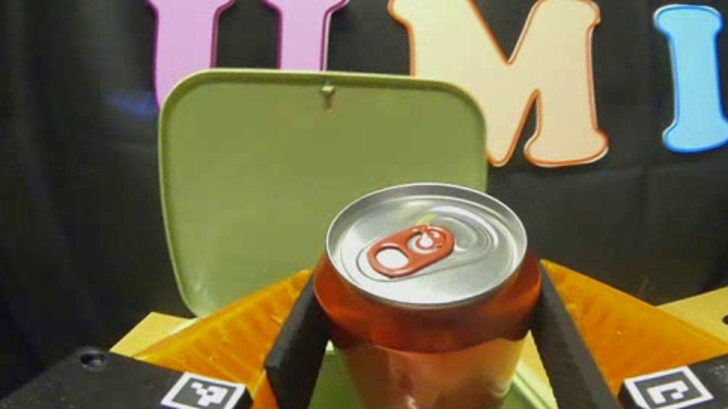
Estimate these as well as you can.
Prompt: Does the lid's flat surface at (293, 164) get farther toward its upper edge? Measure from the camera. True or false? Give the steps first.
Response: Normal (right, down, forward): (0.21, 0.28, -0.94)
Result: false

